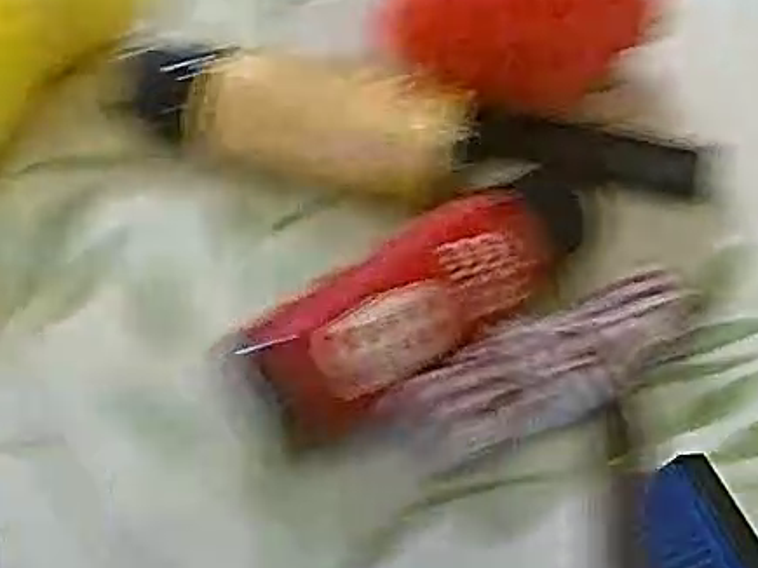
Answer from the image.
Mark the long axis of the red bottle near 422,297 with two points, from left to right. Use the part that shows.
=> 267,405 and 574,187
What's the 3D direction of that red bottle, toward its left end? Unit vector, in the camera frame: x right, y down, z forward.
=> x=-0.73, y=0.50, z=-0.46
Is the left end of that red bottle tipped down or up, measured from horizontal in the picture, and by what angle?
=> Down by 35°.
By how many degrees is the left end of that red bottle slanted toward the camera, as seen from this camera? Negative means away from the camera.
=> 30
